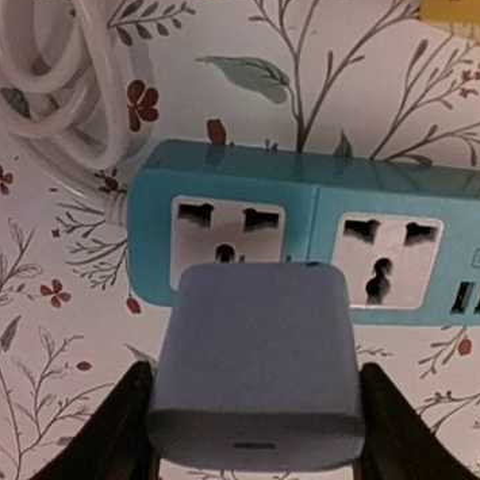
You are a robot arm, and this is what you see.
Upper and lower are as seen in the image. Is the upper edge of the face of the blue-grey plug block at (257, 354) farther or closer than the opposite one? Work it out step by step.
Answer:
Normal (right, down, forward): [-0.06, -0.77, -0.63]
Result: Farther
